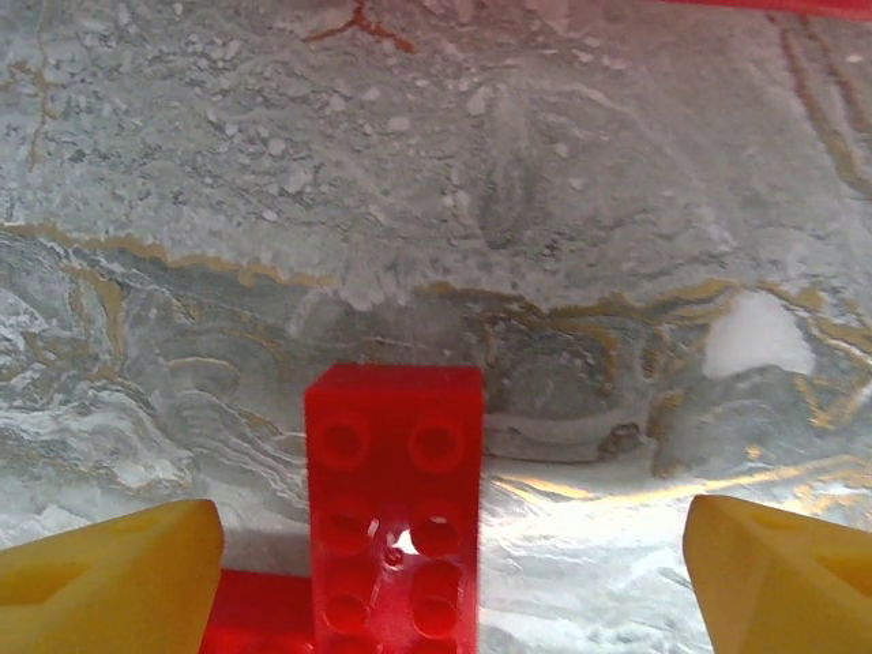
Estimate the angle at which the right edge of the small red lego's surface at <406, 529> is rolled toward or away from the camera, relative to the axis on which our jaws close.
Toward by 1°
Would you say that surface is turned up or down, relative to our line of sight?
Down
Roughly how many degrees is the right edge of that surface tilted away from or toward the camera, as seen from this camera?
Toward by 6°
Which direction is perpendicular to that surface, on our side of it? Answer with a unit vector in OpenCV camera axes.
x=-0.04, y=0.18, z=-0.98
